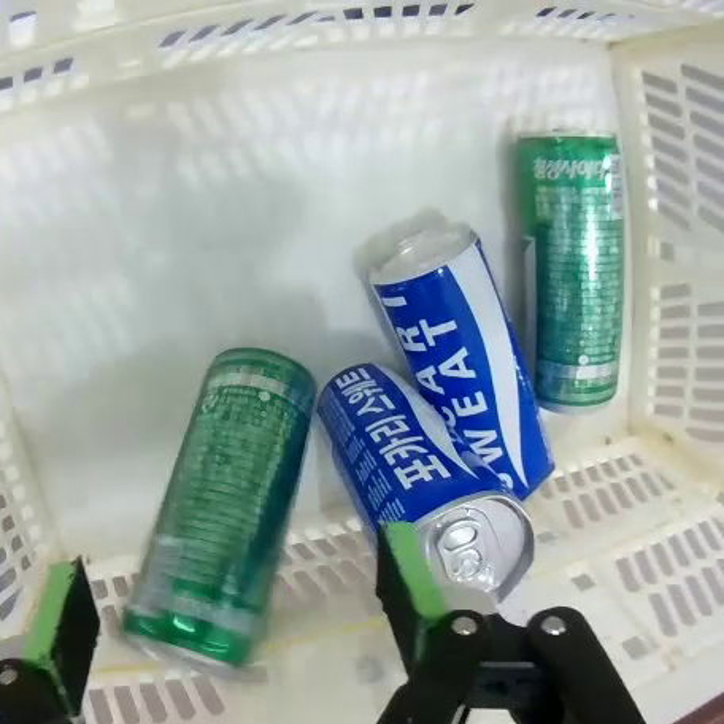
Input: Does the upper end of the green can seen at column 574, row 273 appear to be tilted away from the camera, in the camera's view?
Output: No
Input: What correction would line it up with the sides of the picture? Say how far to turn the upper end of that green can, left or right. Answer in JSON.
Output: {"turn": "right", "degrees": 3}
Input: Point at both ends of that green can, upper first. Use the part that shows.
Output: column 560, row 134 and column 574, row 413
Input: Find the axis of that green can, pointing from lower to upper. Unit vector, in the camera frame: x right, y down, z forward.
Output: [-0.11, -0.94, -0.32]
